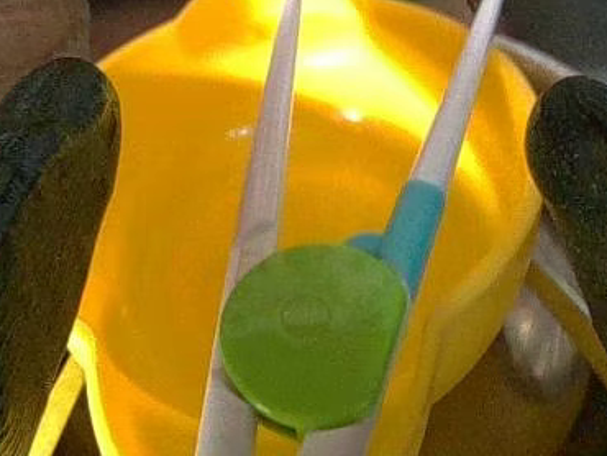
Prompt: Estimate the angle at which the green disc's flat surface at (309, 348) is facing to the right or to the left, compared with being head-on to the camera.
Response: 3° to the left

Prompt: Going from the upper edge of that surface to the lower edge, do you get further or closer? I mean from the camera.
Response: closer

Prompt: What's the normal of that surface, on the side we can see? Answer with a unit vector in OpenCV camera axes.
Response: [-0.06, -0.62, -0.79]

